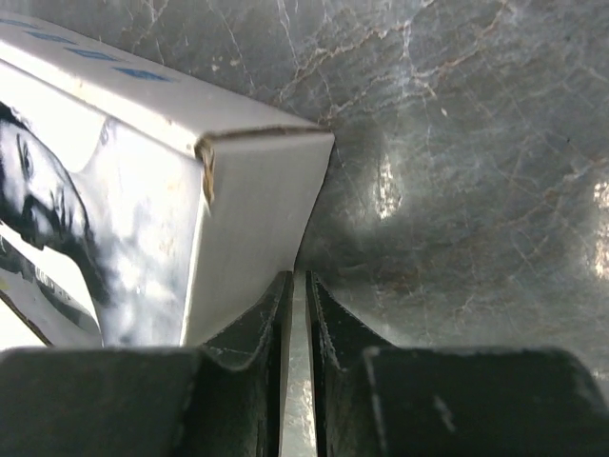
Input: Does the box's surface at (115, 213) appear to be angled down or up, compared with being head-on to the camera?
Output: Down.
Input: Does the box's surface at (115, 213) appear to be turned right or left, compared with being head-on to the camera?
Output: Left.
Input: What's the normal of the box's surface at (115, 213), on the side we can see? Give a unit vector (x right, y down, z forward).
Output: (-0.51, 0.25, -0.82)
